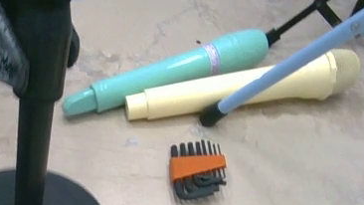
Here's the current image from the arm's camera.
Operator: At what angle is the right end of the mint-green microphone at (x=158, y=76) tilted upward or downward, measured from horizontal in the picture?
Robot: 18° upward.
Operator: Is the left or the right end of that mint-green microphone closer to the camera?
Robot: The left end.
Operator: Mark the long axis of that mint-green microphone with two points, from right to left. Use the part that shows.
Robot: (x=267, y=41) and (x=62, y=108)
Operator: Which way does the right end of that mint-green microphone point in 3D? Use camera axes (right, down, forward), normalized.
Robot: (0.89, -0.26, 0.37)
